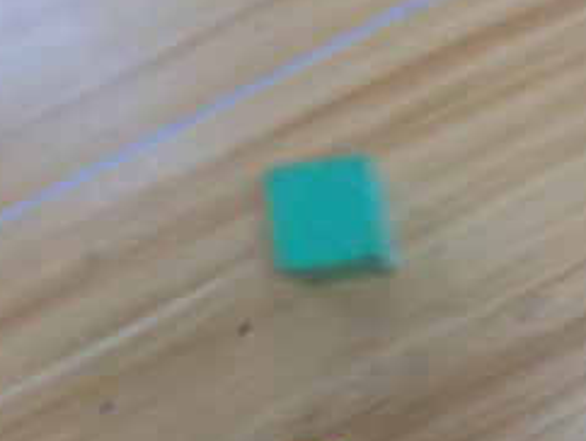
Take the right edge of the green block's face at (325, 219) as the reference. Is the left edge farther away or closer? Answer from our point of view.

Farther away

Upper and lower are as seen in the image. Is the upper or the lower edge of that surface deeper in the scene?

The upper edge

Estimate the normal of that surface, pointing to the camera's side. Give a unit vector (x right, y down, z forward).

x=-0.25, y=-0.21, z=-0.95

